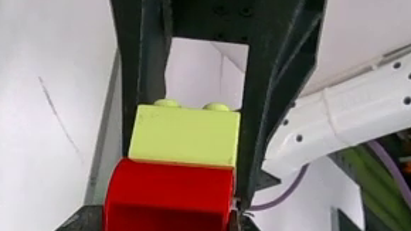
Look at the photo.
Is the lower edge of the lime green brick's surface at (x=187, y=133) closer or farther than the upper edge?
Closer

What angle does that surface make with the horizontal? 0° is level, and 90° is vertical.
51 degrees

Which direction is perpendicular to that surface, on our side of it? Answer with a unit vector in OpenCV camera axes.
x=-0.01, y=-0.62, z=-0.78

